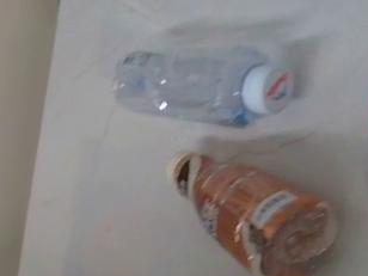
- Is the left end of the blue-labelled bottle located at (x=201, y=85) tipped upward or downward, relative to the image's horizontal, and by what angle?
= 4 degrees up.
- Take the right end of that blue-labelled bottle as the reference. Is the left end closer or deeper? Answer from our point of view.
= Deeper.
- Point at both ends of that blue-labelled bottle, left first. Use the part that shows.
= (x=114, y=78) and (x=292, y=92)
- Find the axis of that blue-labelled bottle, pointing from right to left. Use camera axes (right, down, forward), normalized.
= x=-0.67, y=-0.14, z=0.73
